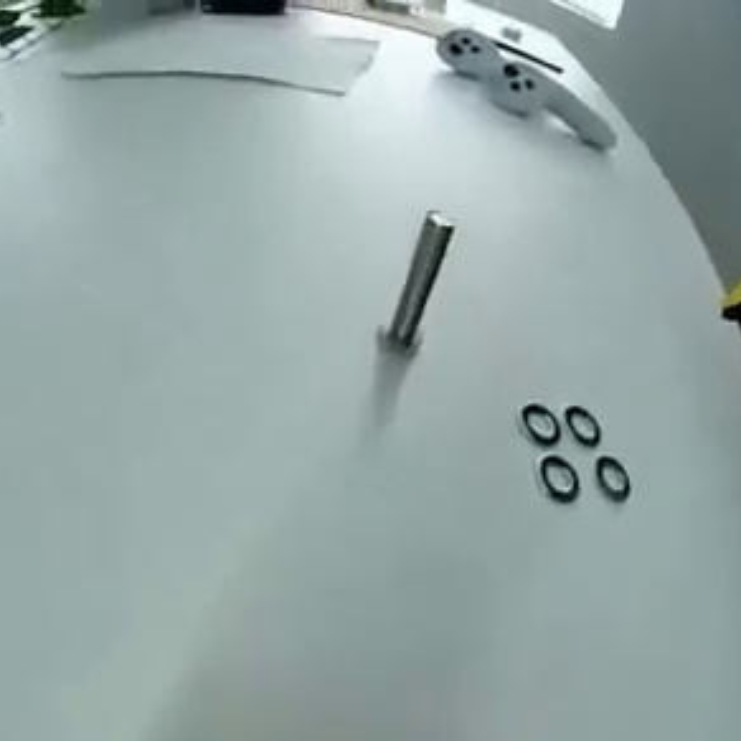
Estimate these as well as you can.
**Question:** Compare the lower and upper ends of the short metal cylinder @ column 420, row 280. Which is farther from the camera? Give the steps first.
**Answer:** Ends: upper column 442, row 216; lower column 397, row 346
Axis, lower to upper (right, down, forward): (0.22, -0.63, -0.74)
Result: Lower.

